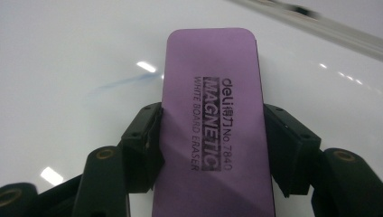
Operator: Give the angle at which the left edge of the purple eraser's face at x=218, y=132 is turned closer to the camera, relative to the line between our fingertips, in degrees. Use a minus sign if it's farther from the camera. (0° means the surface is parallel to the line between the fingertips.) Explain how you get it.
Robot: Normal (right, down, forward): (-0.08, -0.30, -0.95)
Line between the fingertips: (1.00, 0.01, 0.01)
Result: -5
